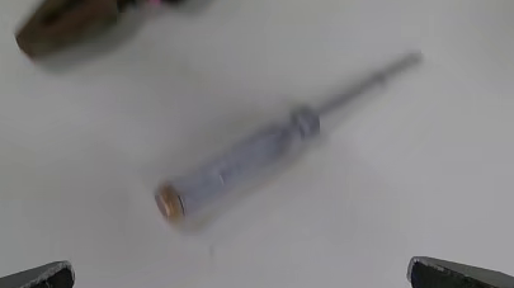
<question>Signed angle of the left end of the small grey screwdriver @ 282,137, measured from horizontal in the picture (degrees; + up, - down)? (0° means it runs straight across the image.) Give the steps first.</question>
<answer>Ends: left 161,212; right 419,52
Result: -32</answer>
